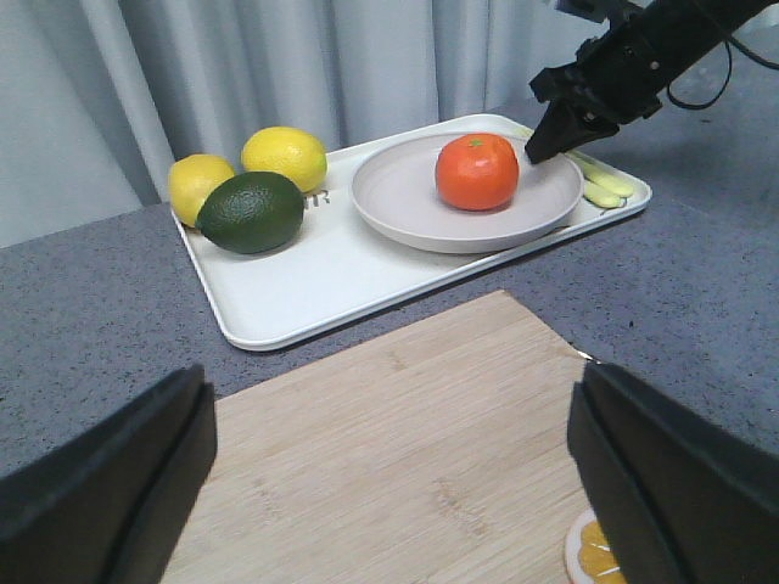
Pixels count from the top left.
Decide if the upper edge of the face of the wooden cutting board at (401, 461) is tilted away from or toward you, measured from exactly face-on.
away

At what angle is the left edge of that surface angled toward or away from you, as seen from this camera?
away by 5°

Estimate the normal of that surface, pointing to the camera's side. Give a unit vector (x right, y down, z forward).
(-0.08, -0.81, -0.59)

